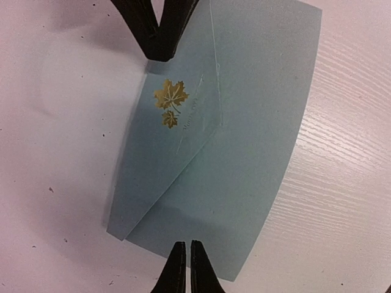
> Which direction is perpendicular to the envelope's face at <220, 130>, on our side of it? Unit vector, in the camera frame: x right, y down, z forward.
[-0.17, 0.06, -0.98]
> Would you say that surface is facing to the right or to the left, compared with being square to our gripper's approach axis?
left
